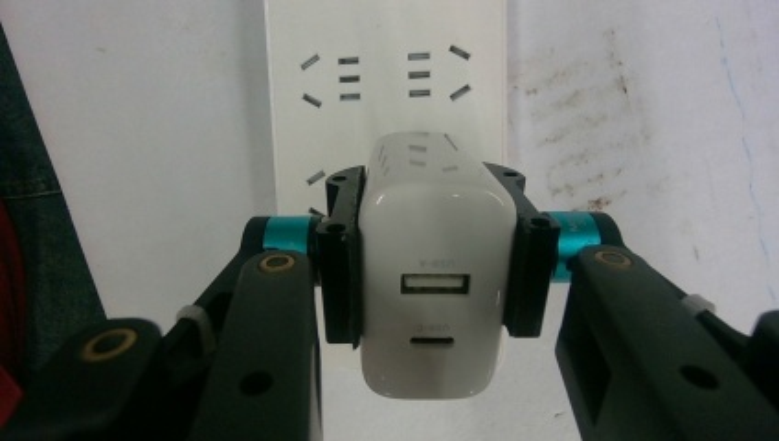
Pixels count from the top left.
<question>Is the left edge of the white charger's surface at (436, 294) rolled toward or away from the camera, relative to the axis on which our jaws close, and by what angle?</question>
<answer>1° away</answer>
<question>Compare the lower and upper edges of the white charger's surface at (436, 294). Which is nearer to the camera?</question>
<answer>Upper</answer>
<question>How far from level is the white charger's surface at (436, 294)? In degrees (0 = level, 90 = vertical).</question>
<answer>13°</answer>
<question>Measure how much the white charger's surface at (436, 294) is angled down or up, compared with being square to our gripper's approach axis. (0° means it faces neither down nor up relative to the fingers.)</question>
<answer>1° down</answer>
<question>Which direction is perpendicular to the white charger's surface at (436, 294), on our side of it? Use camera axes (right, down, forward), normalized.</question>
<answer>[0.00, 0.33, -0.94]</answer>
